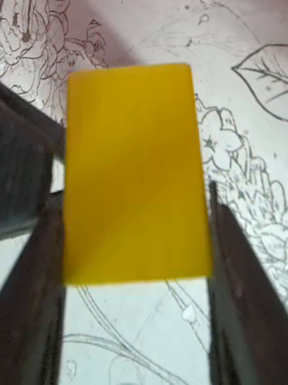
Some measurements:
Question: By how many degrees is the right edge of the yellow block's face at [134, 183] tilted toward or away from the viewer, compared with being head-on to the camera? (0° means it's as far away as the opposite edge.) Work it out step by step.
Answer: Normal (right, down, forward): (-0.08, -0.16, -0.98)
Result: toward by 6°

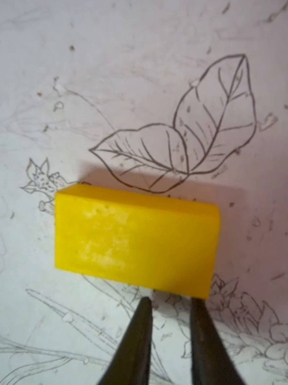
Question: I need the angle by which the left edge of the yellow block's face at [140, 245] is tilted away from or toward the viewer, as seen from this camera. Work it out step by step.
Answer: Normal (right, down, forward): (-0.24, 0.23, -0.94)
Result: away by 16°

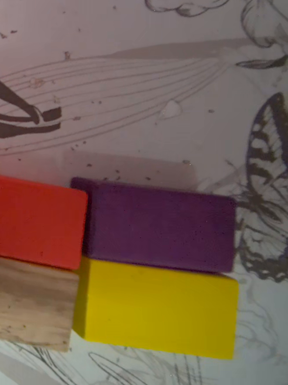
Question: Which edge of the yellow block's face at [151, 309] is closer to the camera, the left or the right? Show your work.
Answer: Normal (right, down, forward): (0.69, 0.14, -0.71)
Result: left

